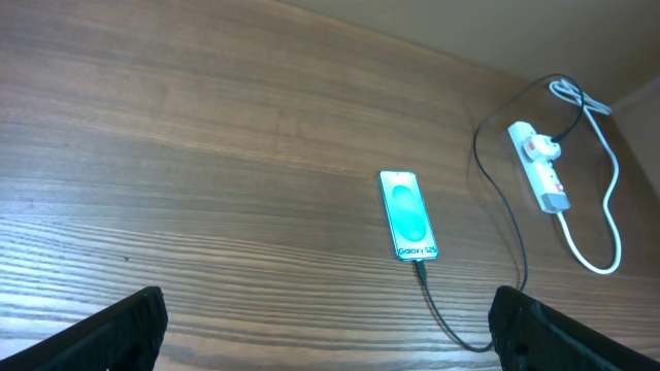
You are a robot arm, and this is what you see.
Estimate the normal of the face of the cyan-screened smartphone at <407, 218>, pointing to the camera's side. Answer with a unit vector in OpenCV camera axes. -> (0.32, -0.46, -0.83)
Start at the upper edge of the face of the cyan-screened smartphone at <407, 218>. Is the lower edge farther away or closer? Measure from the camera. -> closer
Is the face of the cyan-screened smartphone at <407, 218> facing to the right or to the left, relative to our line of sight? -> to the right
